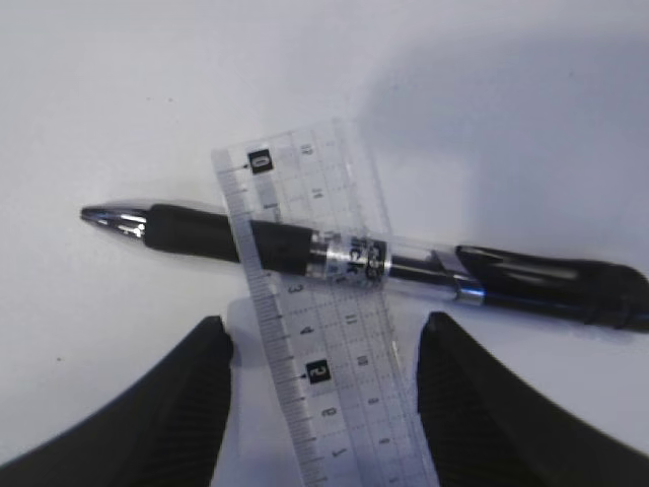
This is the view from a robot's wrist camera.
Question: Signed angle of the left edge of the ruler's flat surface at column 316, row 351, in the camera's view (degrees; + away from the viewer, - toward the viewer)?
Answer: 0

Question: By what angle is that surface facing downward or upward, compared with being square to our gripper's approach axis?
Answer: Upward by 24 degrees.

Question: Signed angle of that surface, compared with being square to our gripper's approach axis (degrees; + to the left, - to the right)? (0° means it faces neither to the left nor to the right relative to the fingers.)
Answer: 0

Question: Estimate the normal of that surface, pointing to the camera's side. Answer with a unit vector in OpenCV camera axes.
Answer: (0.02, 0.04, -1.00)

